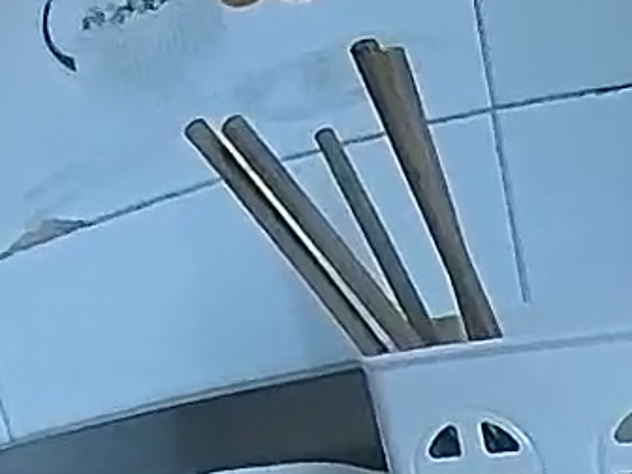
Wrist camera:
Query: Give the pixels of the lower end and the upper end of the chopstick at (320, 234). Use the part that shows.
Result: (414, 351) and (226, 118)
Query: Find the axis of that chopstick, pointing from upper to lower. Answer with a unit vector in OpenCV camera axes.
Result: [0.57, 0.72, 0.39]
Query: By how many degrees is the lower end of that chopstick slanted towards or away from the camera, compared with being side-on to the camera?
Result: away by 23 deg
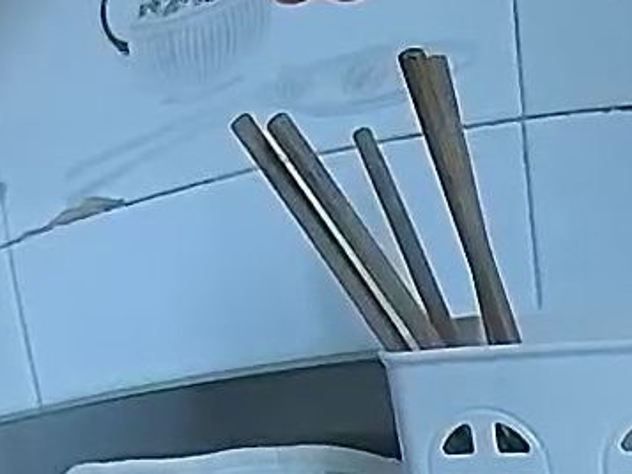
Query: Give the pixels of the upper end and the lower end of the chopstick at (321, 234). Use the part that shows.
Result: (240, 116) and (402, 353)
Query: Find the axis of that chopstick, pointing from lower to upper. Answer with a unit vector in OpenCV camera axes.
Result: [-0.55, -0.81, -0.21]
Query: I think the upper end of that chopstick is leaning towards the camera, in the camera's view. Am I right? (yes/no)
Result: yes
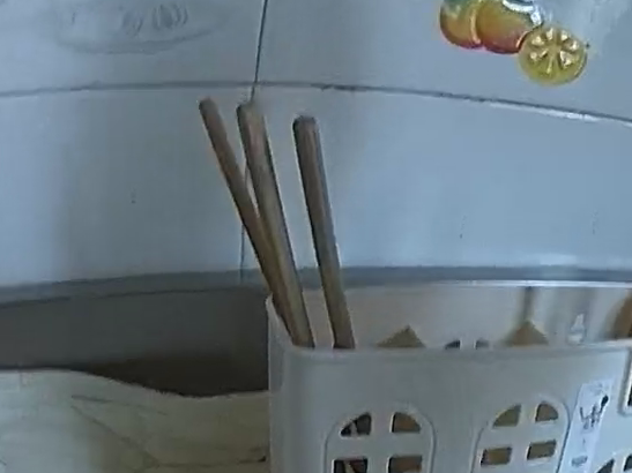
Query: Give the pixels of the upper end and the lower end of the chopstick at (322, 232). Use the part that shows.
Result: (303, 115) and (345, 350)
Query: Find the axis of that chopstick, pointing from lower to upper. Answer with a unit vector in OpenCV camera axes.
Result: [-0.15, -0.74, -0.66]
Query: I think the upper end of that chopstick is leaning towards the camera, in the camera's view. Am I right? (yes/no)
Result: yes
